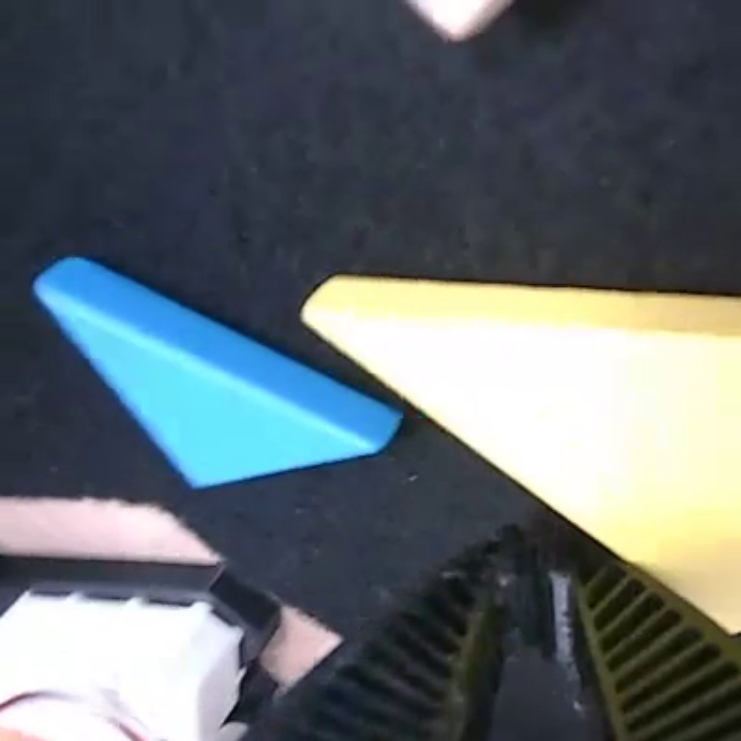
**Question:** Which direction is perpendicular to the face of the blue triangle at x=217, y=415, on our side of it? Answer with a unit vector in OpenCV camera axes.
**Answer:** (-0.48, 0.56, -0.68)

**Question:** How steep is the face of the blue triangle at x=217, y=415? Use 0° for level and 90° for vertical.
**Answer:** 3 deg

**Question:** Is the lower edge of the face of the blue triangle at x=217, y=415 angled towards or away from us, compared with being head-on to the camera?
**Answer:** away from us

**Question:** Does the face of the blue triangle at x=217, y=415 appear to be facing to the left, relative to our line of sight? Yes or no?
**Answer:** yes

